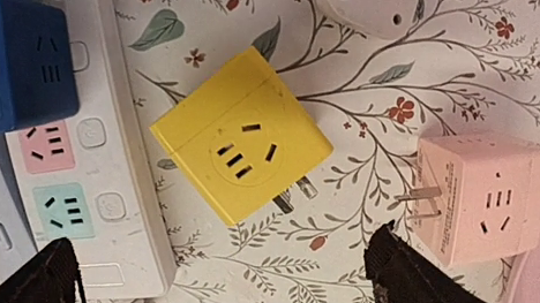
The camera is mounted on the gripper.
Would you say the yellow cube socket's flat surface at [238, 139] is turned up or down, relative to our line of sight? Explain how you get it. Normal (right, down, forward): [0.03, 0.20, -0.98]
Result: down
